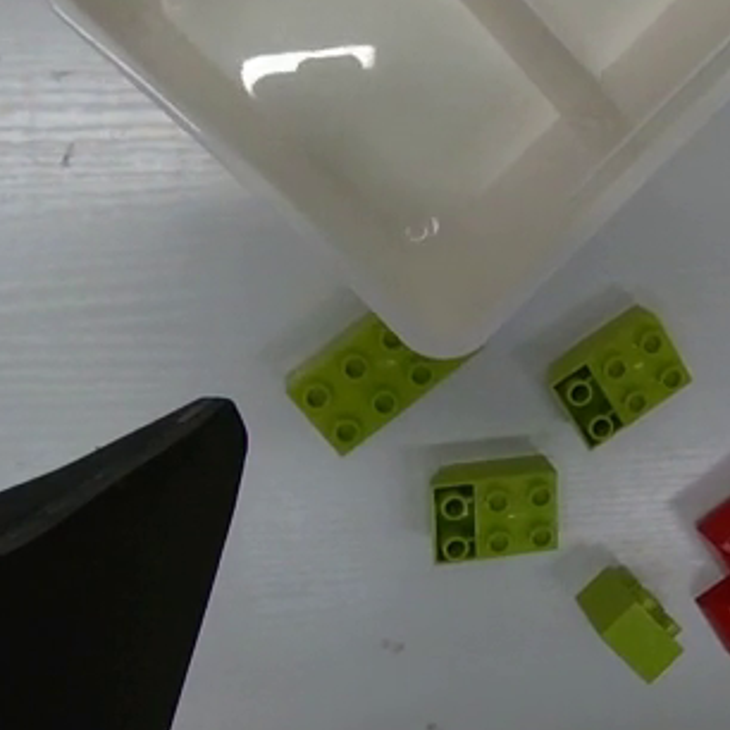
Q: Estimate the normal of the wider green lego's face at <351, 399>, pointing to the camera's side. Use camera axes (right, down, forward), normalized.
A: (0.08, 0.23, -0.97)
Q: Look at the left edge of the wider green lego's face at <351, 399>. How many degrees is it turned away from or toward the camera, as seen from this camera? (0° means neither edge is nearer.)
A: 4° toward the camera.
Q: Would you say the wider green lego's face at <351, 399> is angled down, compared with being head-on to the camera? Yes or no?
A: Yes.
